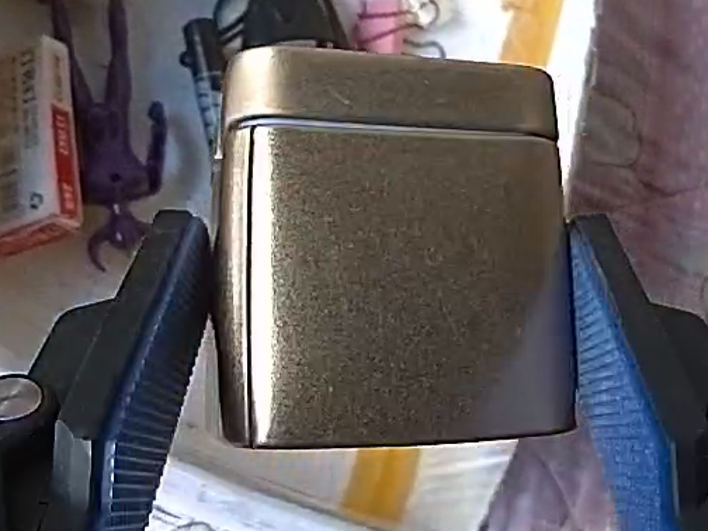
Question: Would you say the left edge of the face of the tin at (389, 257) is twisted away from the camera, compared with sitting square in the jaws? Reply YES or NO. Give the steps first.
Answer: Normal (right, down, forward): (0.13, -0.06, -0.99)
Line between the fingertips: (1.00, 0.01, -0.01)
Result: NO

